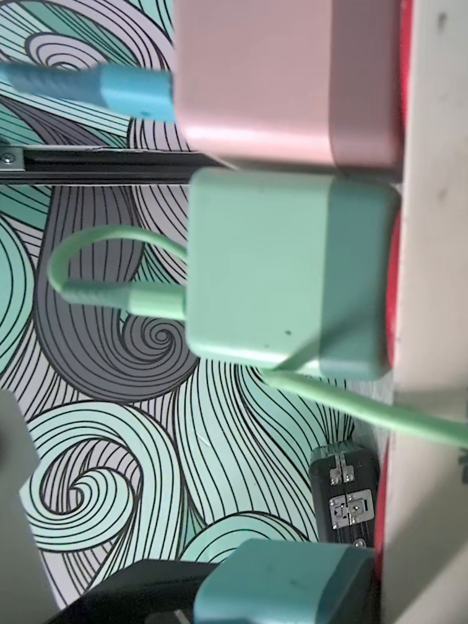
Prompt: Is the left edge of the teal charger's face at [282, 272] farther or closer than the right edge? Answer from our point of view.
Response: farther

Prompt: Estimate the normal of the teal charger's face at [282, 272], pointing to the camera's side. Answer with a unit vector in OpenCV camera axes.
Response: x=-0.58, y=0.00, z=-0.81

